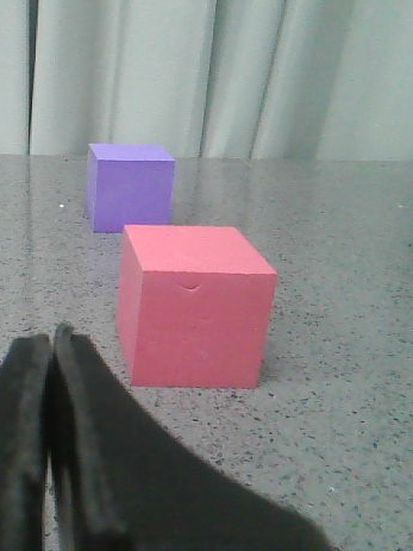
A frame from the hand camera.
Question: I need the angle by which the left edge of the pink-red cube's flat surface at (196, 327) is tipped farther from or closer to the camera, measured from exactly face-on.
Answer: Closer to the camera by 14°.

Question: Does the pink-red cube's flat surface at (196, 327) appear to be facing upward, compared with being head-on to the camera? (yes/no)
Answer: No.

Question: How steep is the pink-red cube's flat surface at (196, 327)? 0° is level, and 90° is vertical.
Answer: 90°.

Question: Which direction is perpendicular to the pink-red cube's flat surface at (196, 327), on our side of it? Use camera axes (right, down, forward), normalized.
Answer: x=0.23, y=0.42, z=-0.88

